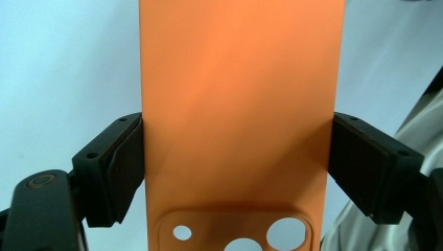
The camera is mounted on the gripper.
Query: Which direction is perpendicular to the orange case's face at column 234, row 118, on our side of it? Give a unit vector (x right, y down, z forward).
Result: (0.03, 0.16, -0.99)
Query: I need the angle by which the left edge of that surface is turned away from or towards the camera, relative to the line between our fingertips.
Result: 2° towards
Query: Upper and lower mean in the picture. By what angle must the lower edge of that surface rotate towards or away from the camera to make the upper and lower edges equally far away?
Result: turn it 8° towards the camera
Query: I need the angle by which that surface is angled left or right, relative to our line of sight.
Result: 5° right
